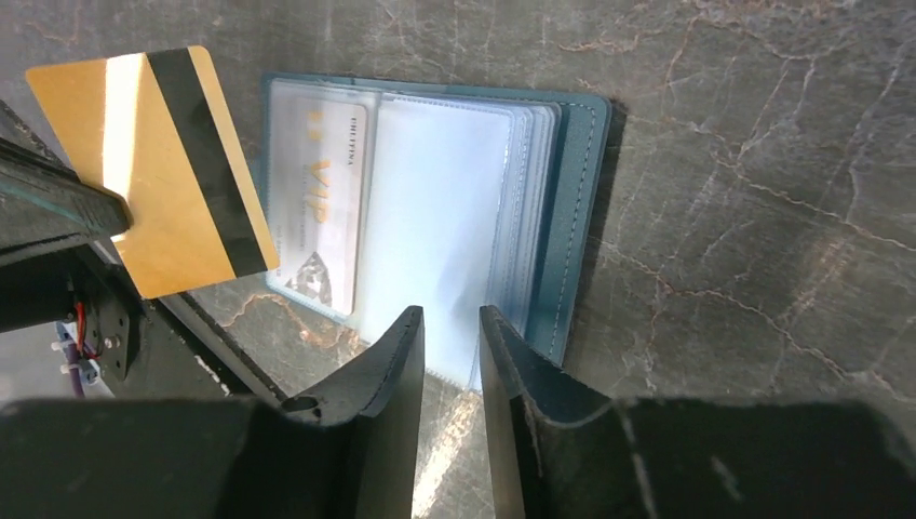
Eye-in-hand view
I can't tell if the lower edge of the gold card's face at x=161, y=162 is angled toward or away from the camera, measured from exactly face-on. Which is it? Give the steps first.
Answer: Normal (right, down, forward): [0.19, 0.42, -0.89]
Result: away
